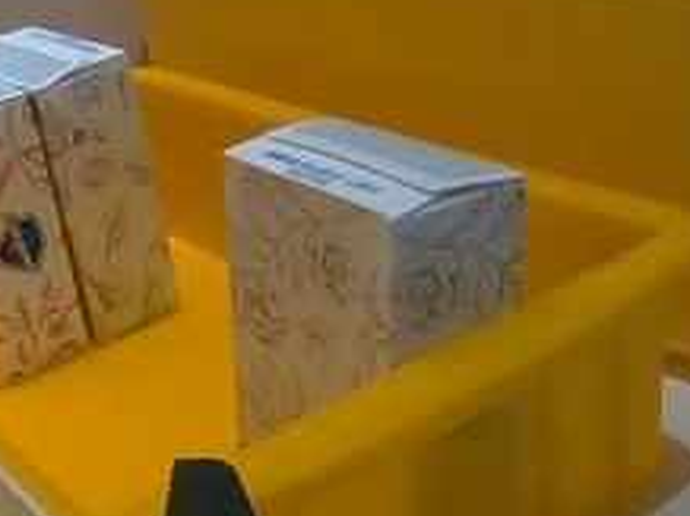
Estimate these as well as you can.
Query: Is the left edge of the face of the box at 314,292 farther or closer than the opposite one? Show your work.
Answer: Normal (right, down, forward): [-0.76, 0.31, -0.56]
Result: farther
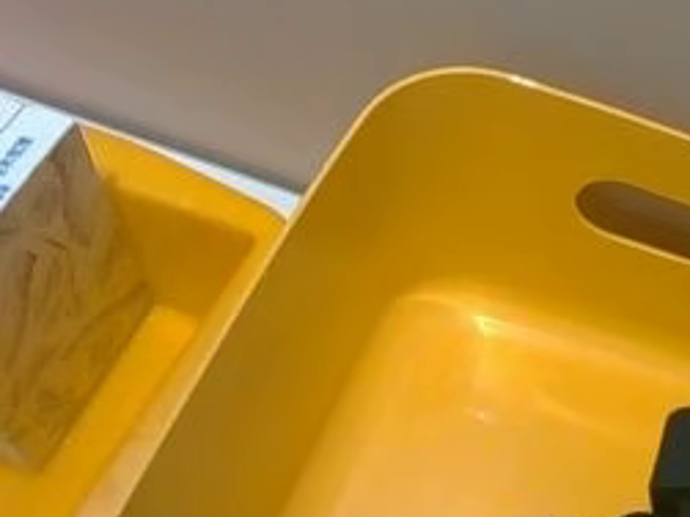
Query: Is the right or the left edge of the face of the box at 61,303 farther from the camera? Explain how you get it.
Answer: Normal (right, down, forward): [0.91, 0.33, -0.26]
Result: the right edge
